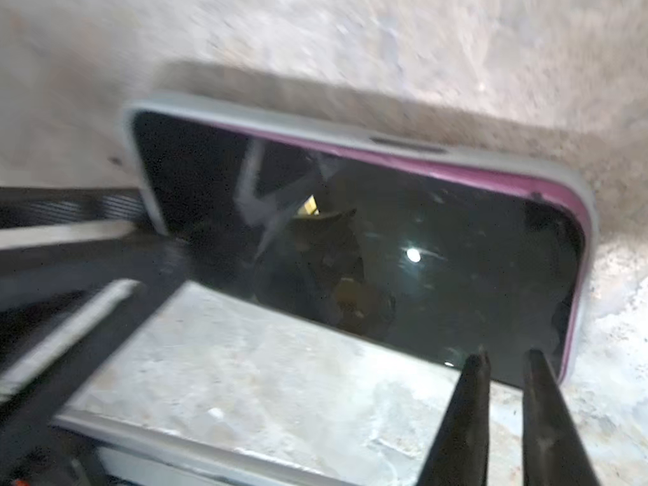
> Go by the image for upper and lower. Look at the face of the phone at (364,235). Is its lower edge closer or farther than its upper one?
Farther.
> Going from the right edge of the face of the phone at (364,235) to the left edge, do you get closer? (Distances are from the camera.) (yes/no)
No.
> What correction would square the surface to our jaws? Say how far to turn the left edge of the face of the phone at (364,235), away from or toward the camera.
Turn it toward the camera by 15 degrees.
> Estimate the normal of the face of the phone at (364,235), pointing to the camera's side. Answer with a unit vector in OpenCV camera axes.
x=-0.54, y=0.56, z=-0.63
